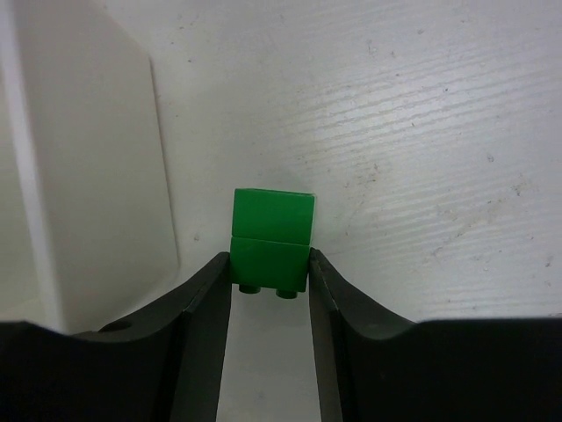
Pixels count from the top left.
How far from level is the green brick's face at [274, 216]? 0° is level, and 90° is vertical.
4 degrees
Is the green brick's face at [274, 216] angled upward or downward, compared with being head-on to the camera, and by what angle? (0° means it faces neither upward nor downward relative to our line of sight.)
downward by 5 degrees
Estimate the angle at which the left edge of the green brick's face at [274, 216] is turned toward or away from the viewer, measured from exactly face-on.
away from the viewer by 7 degrees
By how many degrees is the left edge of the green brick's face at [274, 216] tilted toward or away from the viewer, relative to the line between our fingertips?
away from the viewer by 6 degrees
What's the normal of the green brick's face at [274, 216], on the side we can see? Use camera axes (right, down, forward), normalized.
(-0.11, 0.07, -0.99)
